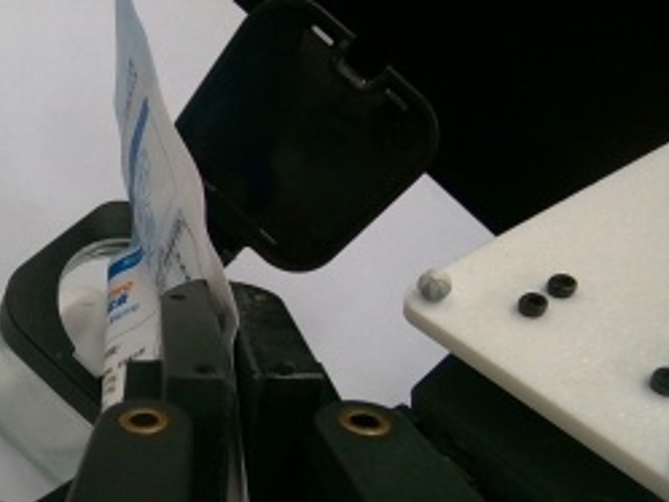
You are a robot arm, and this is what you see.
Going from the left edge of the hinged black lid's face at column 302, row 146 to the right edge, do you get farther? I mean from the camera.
Nope.

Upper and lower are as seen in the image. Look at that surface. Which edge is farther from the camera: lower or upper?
Lower.

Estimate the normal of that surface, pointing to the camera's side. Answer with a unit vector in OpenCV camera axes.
[-0.19, 0.35, -0.92]

